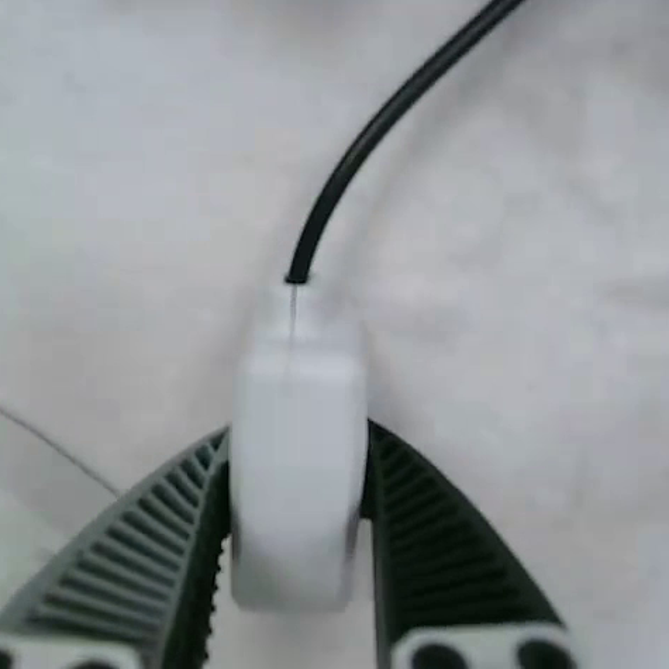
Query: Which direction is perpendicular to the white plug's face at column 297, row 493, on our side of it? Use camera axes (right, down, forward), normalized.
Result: (0.01, 0.23, -0.97)
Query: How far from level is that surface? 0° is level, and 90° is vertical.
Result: 10 degrees
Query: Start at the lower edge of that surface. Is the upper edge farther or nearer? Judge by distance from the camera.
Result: nearer
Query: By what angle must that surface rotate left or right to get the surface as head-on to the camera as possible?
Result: turn it right by 3 degrees
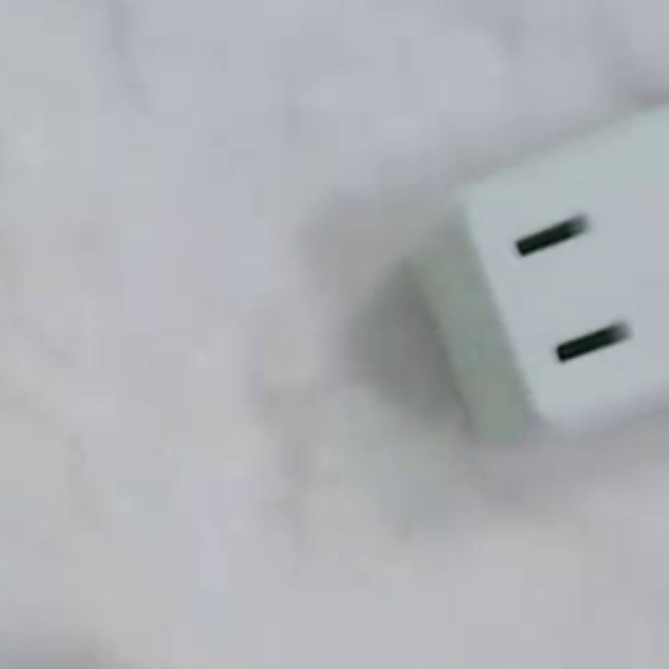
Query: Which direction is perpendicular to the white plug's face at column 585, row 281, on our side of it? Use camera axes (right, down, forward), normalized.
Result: (0.00, -0.20, -0.98)
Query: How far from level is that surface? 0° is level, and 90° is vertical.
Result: 5 degrees
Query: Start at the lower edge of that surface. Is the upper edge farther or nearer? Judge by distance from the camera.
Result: farther
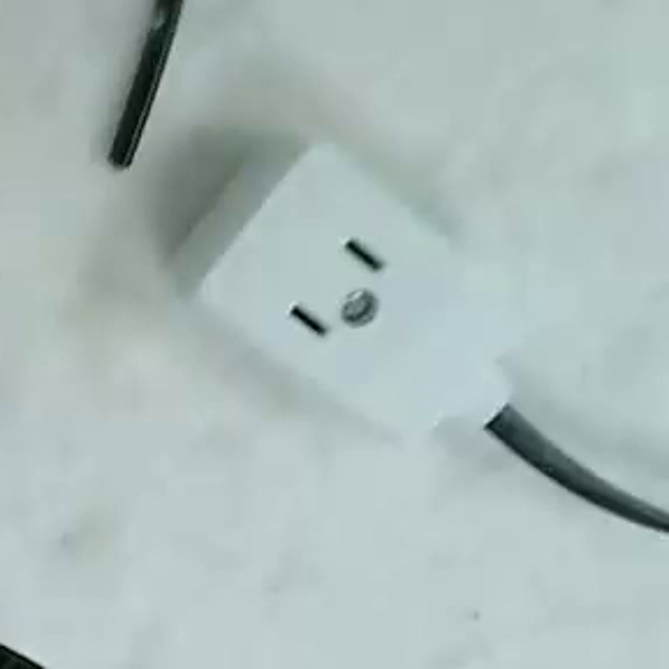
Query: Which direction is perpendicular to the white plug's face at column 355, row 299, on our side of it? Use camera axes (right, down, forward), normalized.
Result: (0.32, 0.20, -0.93)
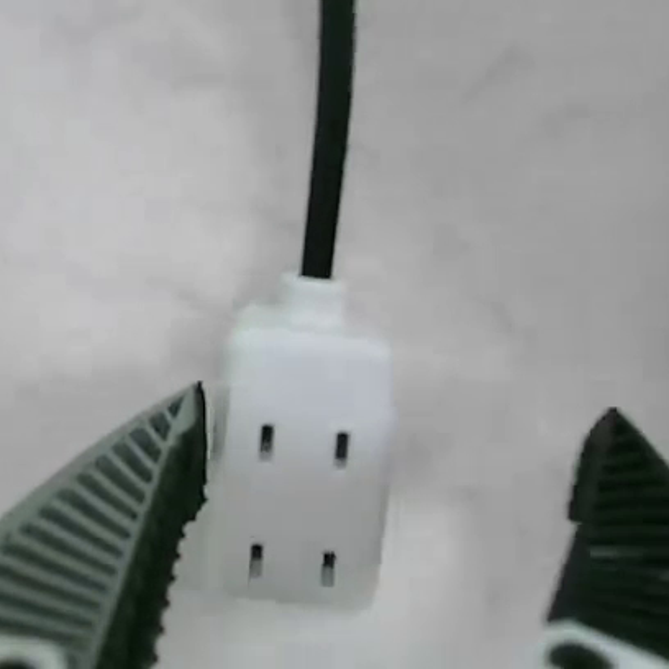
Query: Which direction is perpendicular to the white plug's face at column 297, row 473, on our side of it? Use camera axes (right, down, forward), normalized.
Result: (0.01, 0.18, -0.98)
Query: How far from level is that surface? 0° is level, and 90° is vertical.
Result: 5 degrees
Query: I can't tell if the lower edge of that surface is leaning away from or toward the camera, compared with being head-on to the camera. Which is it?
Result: away from the camera
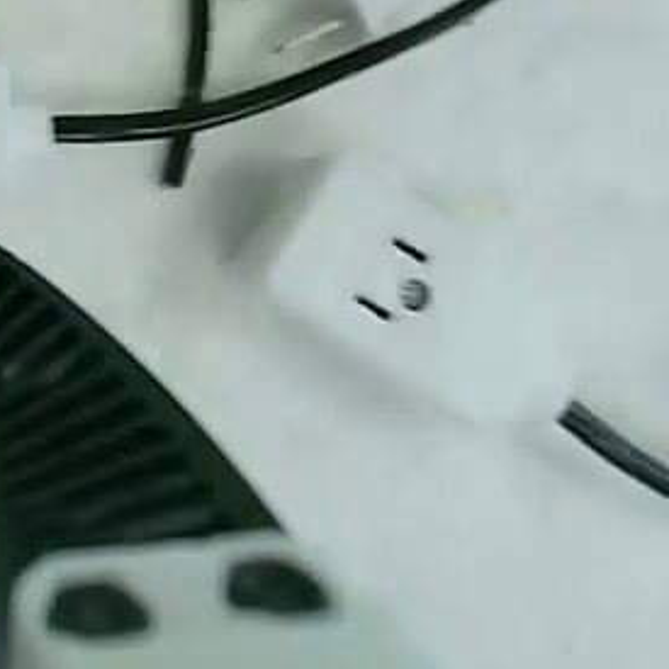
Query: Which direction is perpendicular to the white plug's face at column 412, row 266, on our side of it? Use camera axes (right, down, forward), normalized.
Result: (0.35, 0.00, -0.94)
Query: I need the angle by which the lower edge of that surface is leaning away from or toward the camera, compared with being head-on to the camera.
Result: toward the camera by 4 degrees
